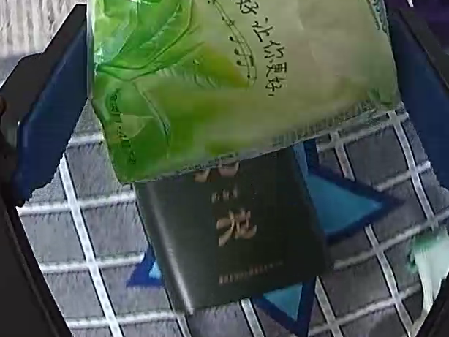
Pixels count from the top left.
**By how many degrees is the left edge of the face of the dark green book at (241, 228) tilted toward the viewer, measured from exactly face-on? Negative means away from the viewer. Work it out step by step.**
Normal (right, down, forward): [0.07, -0.03, -1.00]
Result: 6

